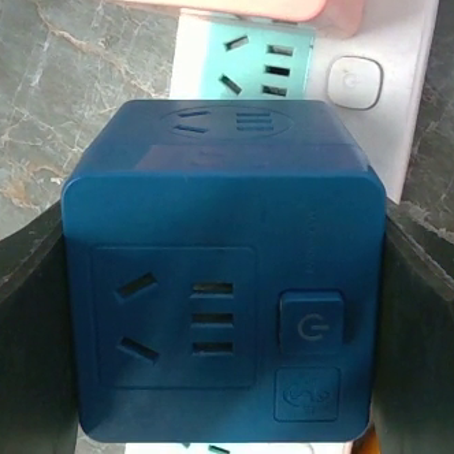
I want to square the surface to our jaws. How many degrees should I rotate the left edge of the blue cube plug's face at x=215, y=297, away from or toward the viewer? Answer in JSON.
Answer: {"turn": "none", "degrees": 0}
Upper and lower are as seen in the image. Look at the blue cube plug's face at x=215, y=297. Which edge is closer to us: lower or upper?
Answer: upper
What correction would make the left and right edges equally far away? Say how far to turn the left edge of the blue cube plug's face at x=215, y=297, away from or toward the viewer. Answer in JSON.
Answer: {"turn": "toward", "degrees": 2}
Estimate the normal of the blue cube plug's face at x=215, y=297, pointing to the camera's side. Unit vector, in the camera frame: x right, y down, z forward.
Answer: [-0.01, 0.38, -0.92]
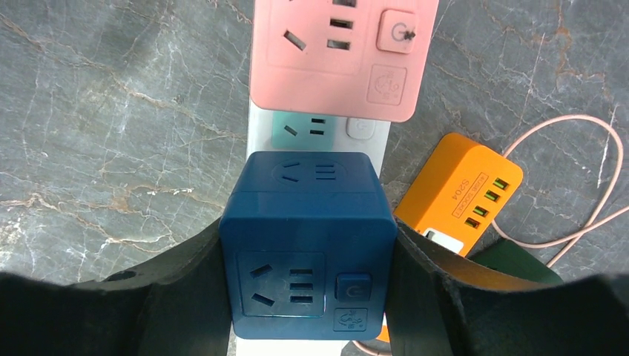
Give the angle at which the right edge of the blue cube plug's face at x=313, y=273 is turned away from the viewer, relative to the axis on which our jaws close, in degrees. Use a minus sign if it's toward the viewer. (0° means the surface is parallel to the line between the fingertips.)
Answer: 0
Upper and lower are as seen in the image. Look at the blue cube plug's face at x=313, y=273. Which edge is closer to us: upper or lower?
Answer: upper
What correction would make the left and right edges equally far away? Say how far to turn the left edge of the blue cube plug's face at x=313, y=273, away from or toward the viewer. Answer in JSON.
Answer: {"turn": "none", "degrees": 0}
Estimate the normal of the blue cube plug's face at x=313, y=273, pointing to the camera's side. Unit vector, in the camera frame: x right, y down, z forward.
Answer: [0.00, 0.36, -0.93]
